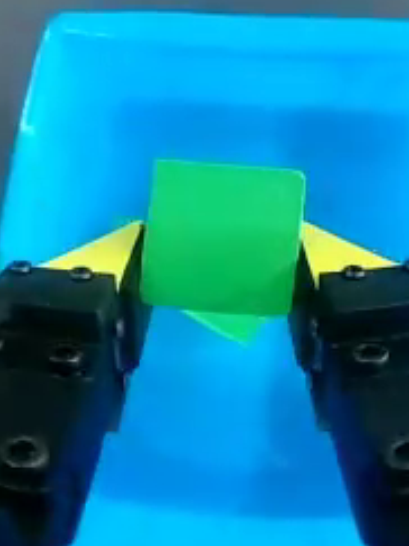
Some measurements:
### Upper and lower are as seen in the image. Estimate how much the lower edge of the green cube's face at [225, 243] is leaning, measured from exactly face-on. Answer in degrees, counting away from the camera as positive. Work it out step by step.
Normal (right, down, forward): [-0.07, 0.17, -0.98]
Result: 6

